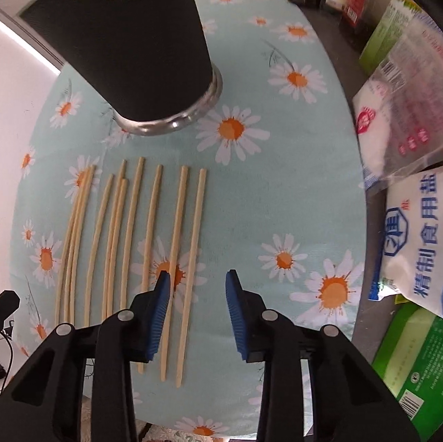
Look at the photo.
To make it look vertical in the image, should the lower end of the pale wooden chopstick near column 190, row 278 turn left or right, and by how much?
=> Turn it right by 7 degrees.
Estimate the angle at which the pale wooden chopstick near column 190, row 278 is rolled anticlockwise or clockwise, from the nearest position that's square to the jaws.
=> Clockwise by 7 degrees.
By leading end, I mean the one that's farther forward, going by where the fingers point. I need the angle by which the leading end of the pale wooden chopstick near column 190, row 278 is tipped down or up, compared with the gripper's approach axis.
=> Up by 72 degrees.
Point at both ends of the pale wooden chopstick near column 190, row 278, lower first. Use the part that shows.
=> column 177, row 387 and column 203, row 168
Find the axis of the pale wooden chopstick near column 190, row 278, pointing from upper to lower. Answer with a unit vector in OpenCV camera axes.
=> [-0.11, 0.99, -0.10]
